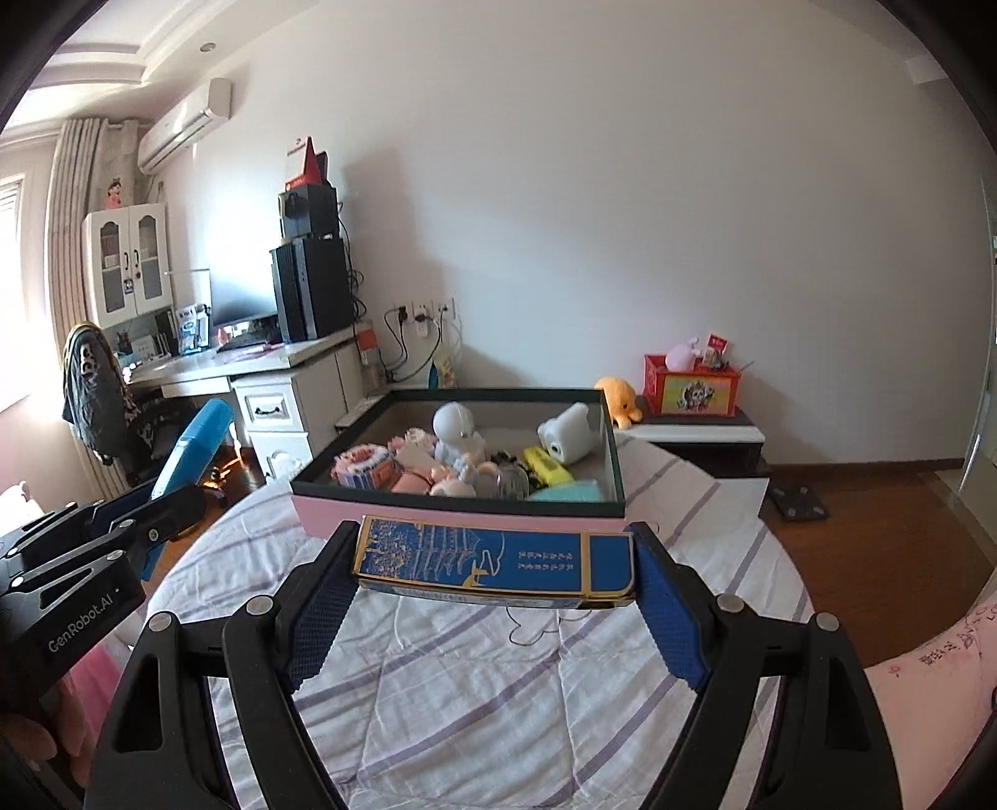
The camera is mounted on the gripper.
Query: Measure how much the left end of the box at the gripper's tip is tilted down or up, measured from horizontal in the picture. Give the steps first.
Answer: Ends: left [355, 552]; right [634, 570]
Result: 4° up.
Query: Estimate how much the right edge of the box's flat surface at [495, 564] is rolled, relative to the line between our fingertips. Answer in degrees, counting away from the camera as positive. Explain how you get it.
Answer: Normal (right, down, forward): (0.00, -0.69, -0.72)
Line between the fingertips: (1.00, 0.00, 0.02)
Result: -1
